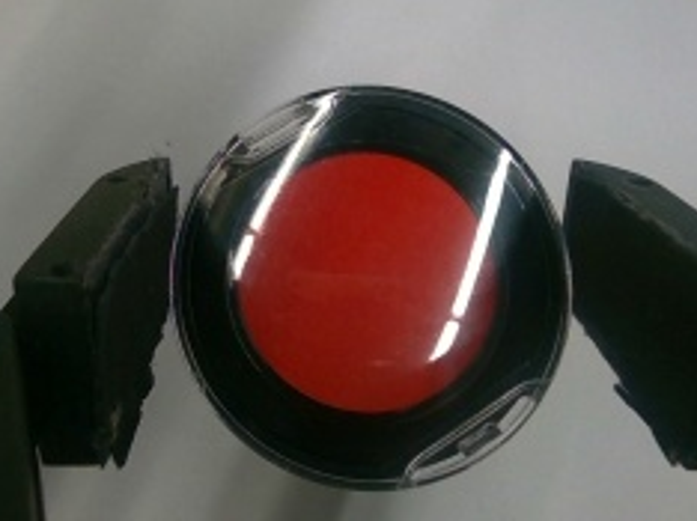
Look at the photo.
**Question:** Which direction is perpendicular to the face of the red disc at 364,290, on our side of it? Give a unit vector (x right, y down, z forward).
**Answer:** x=0.07, y=-0.14, z=-0.99

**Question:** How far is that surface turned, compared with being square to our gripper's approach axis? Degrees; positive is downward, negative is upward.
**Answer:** -34

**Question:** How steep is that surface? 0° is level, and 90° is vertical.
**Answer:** 4 deg

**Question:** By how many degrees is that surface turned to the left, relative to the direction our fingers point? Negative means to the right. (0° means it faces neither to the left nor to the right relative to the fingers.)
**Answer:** -1

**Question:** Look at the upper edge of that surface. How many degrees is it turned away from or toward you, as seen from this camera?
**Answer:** Away from me by 6 deg

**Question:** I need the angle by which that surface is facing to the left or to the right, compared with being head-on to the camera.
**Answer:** To the right by 5 deg

